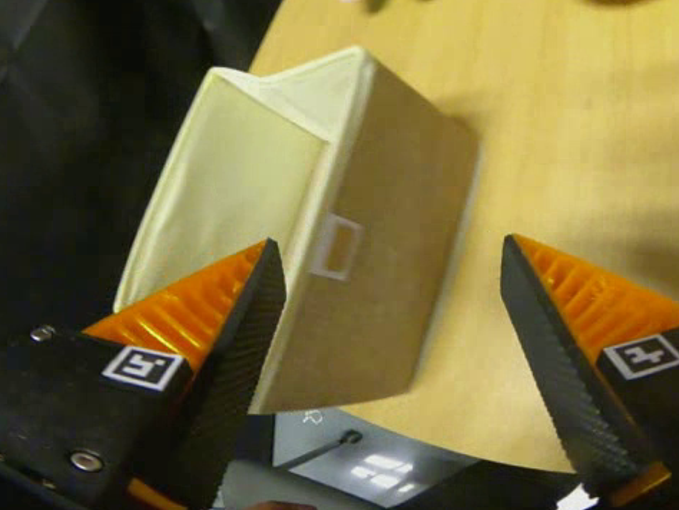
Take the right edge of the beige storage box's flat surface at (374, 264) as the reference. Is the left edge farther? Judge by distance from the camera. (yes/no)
no
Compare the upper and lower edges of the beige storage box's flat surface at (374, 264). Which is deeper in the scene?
the lower edge
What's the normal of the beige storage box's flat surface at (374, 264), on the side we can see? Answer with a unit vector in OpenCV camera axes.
x=0.74, y=0.21, z=-0.64
